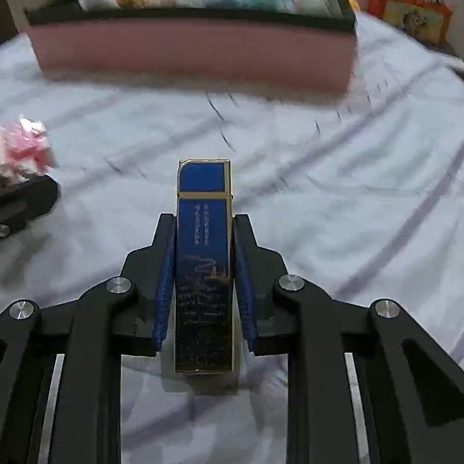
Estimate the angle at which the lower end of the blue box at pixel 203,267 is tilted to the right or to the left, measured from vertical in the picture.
0 degrees
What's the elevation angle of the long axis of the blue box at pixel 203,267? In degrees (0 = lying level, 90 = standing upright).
21 degrees
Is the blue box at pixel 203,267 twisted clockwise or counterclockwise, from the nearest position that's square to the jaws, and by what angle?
0 degrees
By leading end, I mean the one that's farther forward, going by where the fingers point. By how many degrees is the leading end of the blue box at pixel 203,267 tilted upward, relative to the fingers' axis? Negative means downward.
49
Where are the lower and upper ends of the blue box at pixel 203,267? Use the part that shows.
203,374 and 203,159
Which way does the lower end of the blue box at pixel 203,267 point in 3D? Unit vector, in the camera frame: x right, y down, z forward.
x=0.03, y=0.98, z=-0.18
